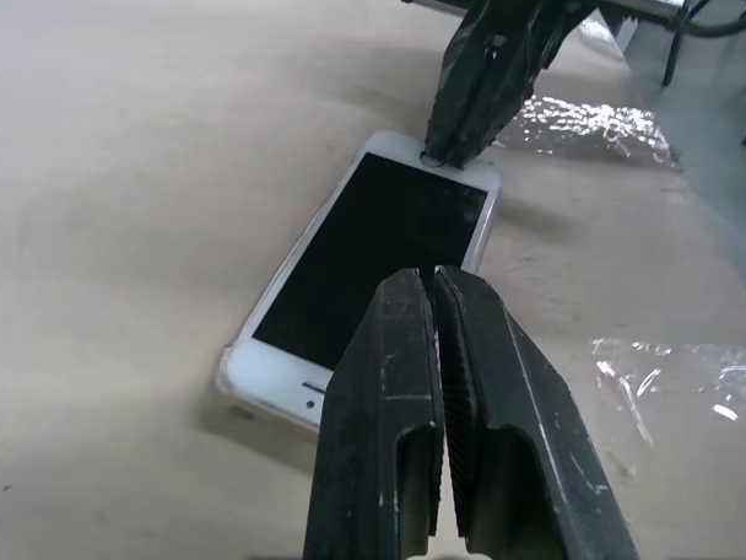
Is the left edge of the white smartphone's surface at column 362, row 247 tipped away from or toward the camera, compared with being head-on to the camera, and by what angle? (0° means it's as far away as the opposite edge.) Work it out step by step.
Normal (right, down, forward): x=0.05, y=-0.57, z=-0.82
Result: toward by 3°
